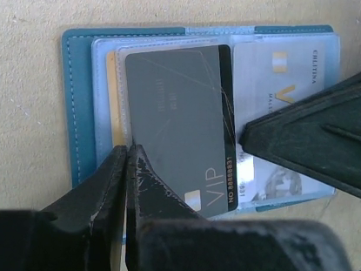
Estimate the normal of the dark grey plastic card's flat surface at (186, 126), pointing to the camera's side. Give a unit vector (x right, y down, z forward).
[0.45, 0.22, -0.87]

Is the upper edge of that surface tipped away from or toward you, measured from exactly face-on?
Toward me.

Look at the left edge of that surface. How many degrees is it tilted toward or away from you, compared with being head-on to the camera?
28° toward me.

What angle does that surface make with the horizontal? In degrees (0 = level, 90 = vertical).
3°.

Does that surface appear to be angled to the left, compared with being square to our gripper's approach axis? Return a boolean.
False

